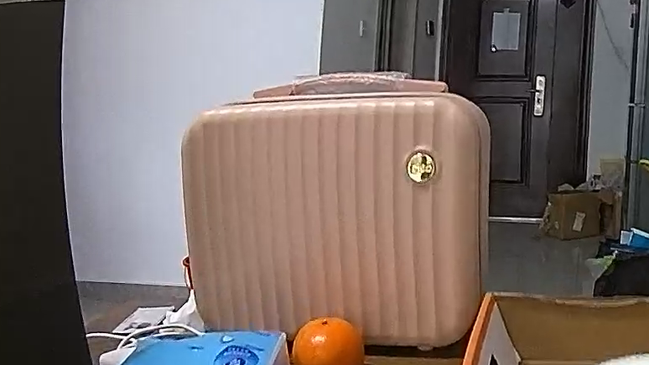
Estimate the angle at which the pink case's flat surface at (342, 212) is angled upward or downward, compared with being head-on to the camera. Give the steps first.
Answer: Normal (right, down, forward): (-0.35, 0.13, -0.93)
Result: Down by 11 degrees
